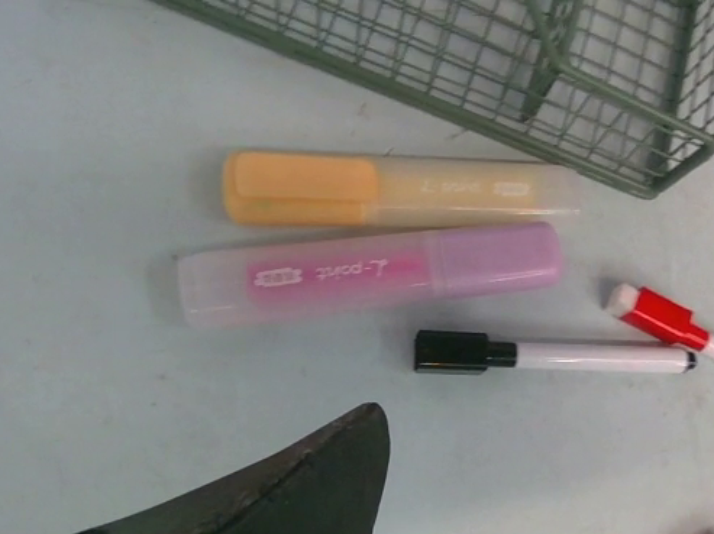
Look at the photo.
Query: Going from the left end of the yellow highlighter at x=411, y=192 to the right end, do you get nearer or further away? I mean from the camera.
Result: Further away
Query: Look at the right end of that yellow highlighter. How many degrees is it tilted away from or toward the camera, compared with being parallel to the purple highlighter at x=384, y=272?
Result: Away from the camera by 4°
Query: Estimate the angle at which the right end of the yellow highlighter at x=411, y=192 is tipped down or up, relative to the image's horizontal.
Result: 0°
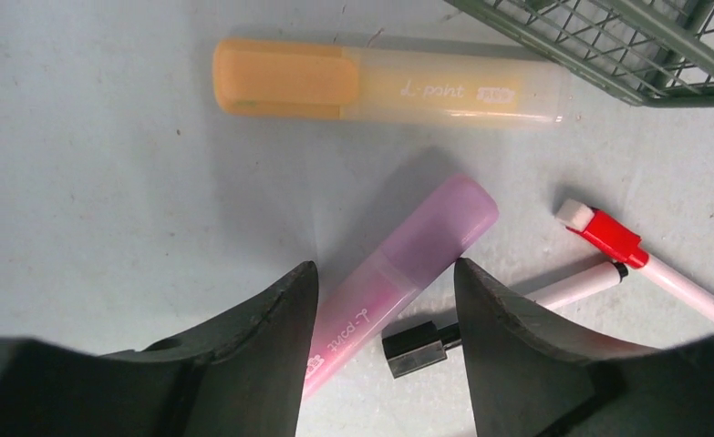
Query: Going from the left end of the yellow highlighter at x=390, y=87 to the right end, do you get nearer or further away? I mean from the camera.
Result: Further away
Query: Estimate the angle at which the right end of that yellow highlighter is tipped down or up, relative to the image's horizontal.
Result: Down by 4°
